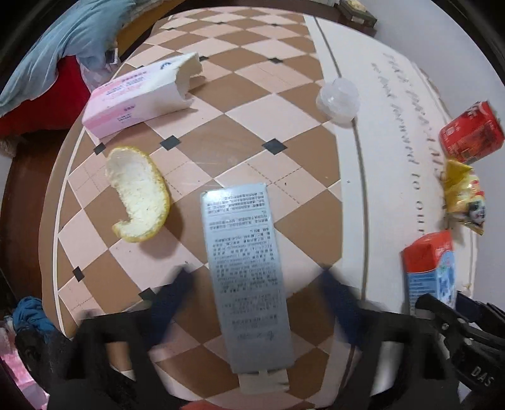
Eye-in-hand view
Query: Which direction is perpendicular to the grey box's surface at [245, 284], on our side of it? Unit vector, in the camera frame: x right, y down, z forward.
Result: (0.03, -0.23, -0.97)
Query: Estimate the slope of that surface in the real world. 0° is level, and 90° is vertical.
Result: 1 deg
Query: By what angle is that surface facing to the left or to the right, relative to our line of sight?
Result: 0 deg
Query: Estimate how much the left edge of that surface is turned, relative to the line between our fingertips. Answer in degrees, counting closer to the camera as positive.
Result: 1
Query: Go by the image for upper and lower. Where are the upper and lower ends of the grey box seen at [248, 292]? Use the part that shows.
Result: [232, 185] and [267, 395]
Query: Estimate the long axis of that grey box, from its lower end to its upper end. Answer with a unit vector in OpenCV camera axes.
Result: (-0.15, -0.96, 0.22)
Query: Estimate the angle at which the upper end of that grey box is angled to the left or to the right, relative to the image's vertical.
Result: Left by 9 deg
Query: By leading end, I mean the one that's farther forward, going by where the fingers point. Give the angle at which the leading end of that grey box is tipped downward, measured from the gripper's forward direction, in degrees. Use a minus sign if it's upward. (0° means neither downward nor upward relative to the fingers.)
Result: -64
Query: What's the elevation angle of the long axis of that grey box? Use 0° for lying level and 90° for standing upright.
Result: 0 deg
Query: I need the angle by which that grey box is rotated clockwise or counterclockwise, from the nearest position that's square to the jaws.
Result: CCW by 10 deg
